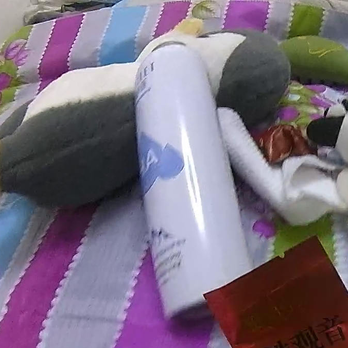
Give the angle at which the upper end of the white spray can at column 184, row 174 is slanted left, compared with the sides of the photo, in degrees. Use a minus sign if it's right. 9
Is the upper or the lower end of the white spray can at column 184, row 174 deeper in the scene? The upper end
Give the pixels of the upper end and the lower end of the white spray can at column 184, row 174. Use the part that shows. column 168, row 43 and column 212, row 307
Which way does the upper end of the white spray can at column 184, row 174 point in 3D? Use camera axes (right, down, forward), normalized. [-0.16, -0.83, 0.53]
